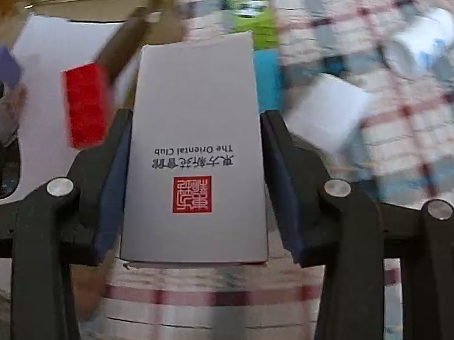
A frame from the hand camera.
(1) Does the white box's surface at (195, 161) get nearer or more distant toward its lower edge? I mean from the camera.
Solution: nearer
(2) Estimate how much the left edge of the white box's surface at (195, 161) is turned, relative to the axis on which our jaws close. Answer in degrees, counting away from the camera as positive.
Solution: 11
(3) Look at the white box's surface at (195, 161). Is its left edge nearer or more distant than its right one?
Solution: more distant
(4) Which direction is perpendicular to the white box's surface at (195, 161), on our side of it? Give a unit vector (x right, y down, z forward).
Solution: x=-0.11, y=-0.27, z=-0.96
